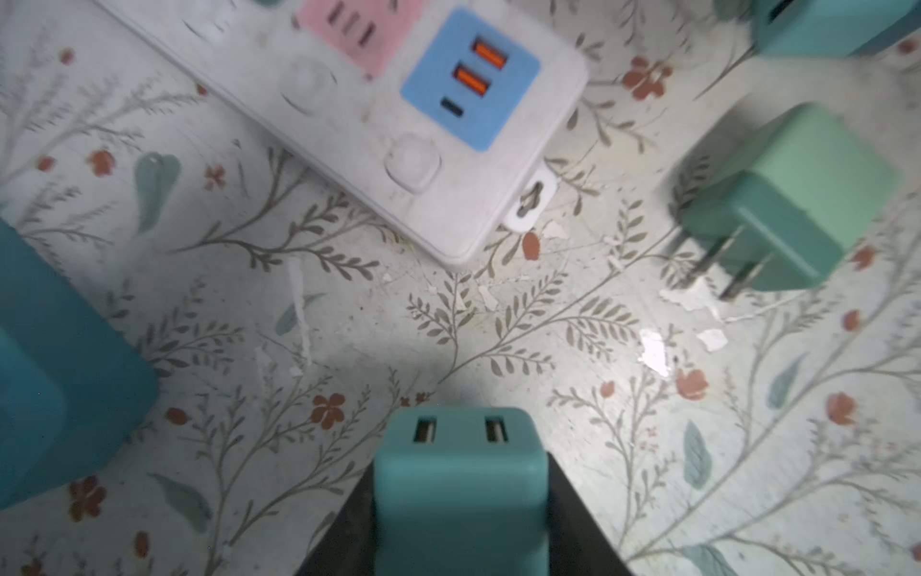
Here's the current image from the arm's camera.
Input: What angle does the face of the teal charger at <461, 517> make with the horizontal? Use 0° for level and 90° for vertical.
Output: 7°.
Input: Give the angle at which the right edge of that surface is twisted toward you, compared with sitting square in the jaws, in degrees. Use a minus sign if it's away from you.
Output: 0
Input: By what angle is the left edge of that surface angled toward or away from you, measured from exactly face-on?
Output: 1° toward.
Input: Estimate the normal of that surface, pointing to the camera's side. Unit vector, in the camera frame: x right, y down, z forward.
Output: (0.01, 0.07, -1.00)
